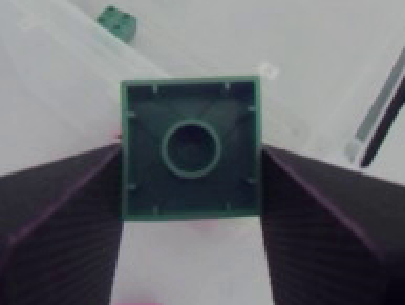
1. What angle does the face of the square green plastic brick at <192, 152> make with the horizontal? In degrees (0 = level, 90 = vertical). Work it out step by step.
Normal (right, down, forward): (0.01, 0.04, -1.00)
Up: (0.13, -0.47, -0.87)
Result: 32 degrees
